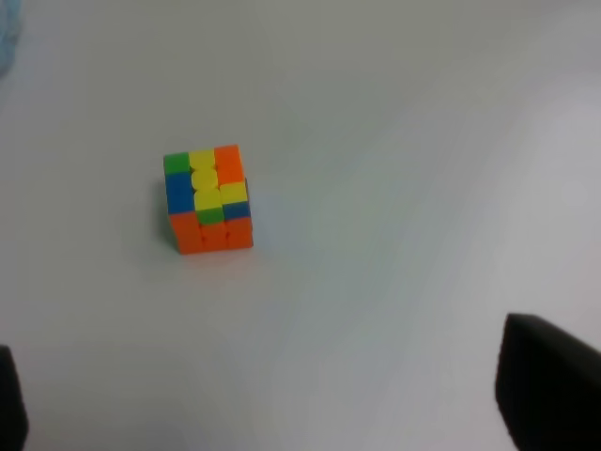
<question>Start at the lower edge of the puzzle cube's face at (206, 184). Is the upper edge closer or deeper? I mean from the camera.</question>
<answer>Deeper</answer>
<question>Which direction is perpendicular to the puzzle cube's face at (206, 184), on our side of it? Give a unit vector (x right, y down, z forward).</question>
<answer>x=-0.01, y=-0.55, z=-0.84</answer>
